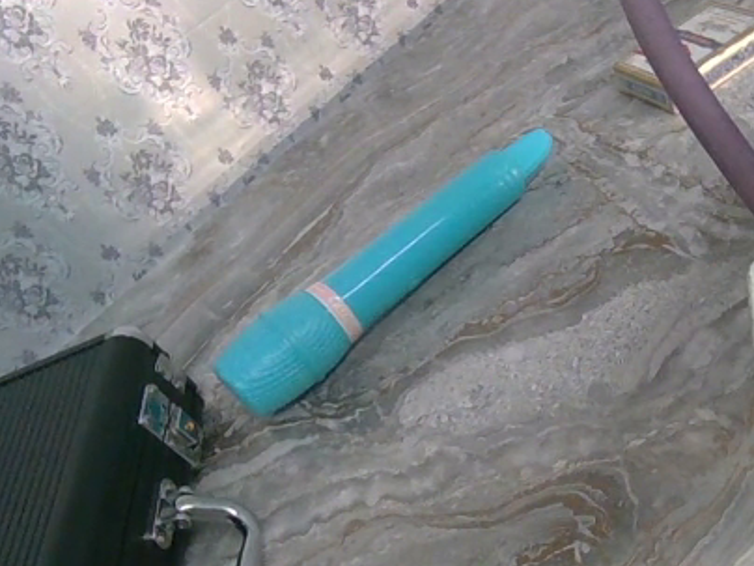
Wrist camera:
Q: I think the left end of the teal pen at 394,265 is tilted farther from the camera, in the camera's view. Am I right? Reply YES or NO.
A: NO
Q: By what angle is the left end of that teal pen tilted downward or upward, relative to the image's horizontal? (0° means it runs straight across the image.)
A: 39 degrees down.
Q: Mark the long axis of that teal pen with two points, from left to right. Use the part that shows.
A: 235,395 and 551,138
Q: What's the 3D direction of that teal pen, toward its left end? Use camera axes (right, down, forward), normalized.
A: [-0.73, 0.61, -0.32]
